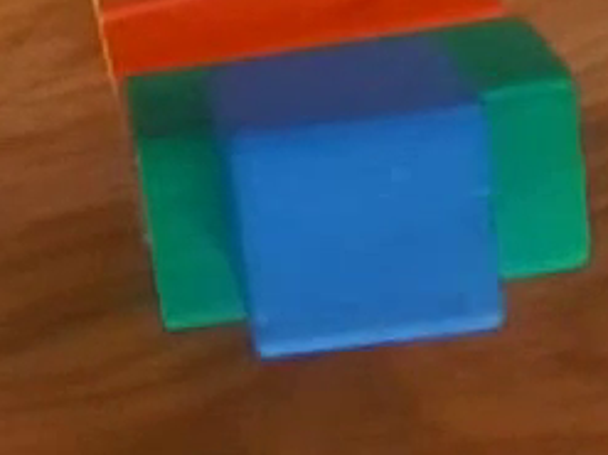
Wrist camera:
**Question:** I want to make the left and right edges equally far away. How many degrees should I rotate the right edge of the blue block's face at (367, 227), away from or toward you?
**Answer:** Turn it 9 deg toward me.

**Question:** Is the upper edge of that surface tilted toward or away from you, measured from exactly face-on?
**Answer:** Toward.

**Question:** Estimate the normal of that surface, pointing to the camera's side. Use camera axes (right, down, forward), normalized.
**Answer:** (0.11, 0.31, -0.94)

